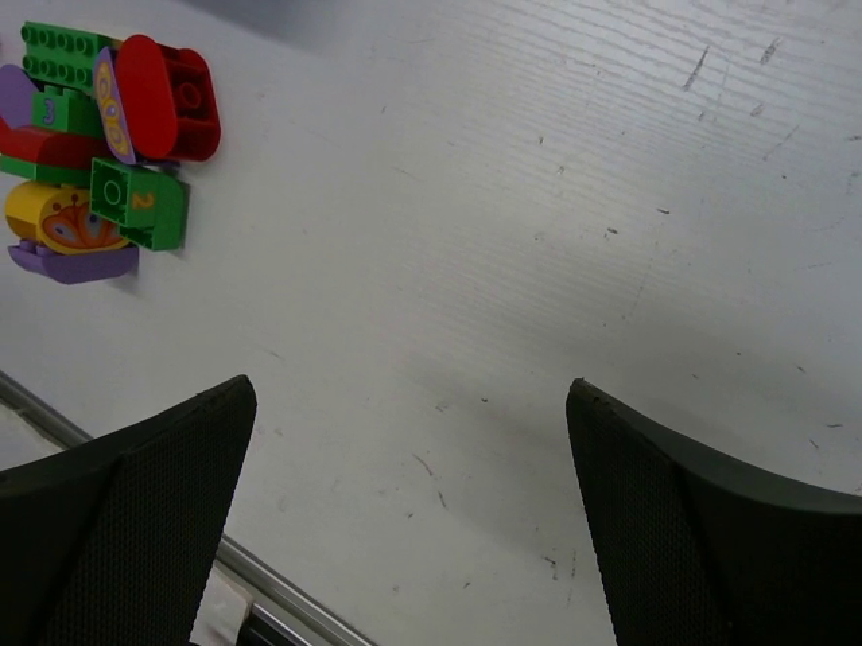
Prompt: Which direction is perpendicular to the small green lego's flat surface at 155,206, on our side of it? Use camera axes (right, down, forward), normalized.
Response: [0.87, 0.38, -0.32]

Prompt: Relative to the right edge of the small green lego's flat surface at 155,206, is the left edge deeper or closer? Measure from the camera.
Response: closer

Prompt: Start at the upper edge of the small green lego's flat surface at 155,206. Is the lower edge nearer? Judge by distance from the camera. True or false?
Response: false

